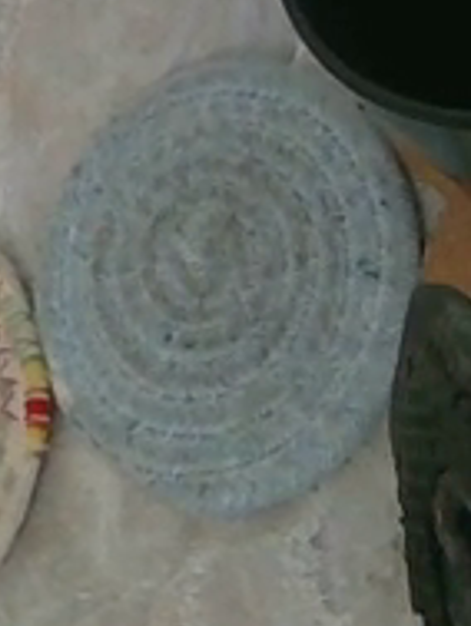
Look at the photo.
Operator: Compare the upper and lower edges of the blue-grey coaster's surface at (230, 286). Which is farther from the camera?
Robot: upper
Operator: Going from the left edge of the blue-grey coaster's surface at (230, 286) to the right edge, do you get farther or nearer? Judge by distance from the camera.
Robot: nearer
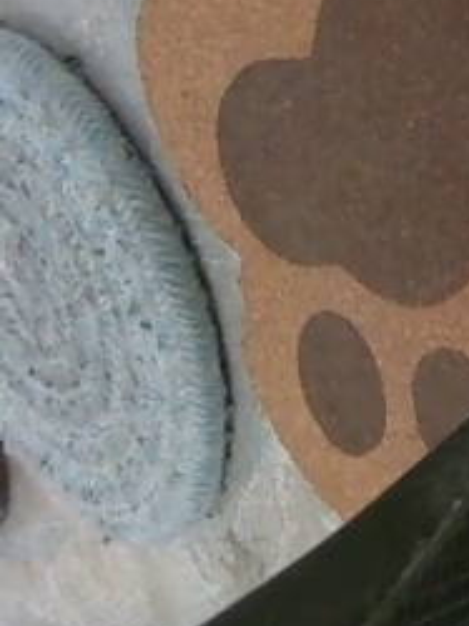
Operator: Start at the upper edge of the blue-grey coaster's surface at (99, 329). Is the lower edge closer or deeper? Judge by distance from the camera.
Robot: deeper
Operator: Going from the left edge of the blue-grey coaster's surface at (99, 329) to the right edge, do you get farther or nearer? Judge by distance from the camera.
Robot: nearer
